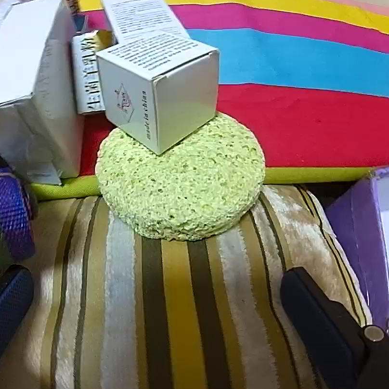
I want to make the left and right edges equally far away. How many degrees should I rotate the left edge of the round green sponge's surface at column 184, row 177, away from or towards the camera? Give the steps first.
Normal (right, down, forward): (0.05, -0.63, -0.78)
Result: turn it 2° away from the camera
